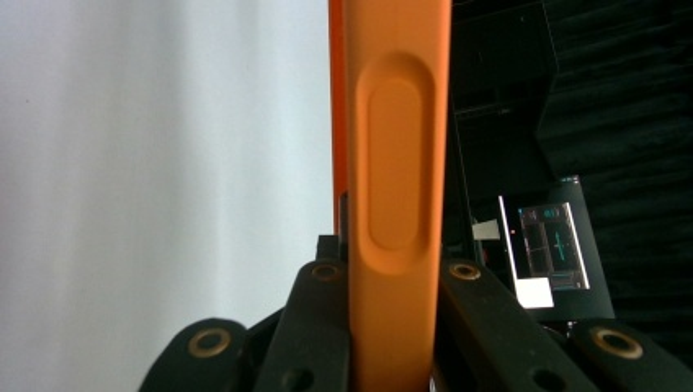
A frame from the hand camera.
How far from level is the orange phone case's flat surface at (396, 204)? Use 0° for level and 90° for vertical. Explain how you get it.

Normal (right, down, forward): (0.03, 0.28, -0.96)
Up: (0.93, -0.16, -0.34)
Result: 72°

